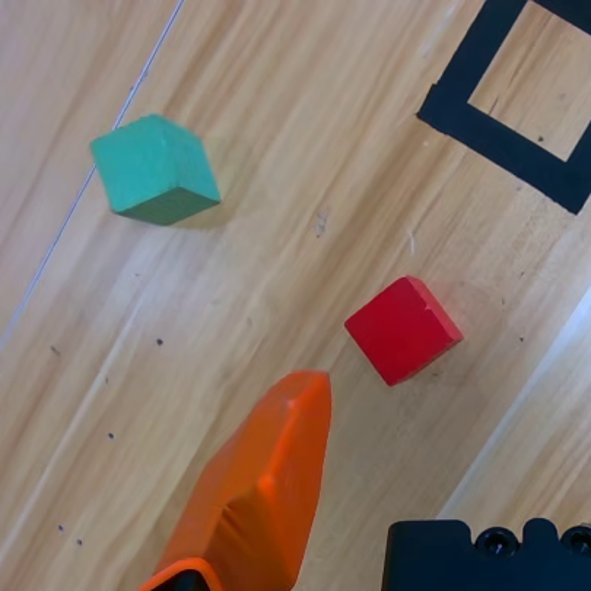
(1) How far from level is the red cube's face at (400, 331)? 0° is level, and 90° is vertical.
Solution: 2°
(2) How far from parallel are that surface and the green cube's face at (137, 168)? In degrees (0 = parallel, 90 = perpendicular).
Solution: 2°
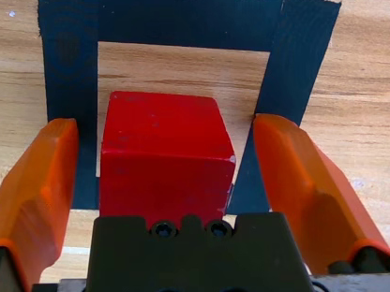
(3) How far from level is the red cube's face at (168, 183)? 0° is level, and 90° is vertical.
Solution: 1°
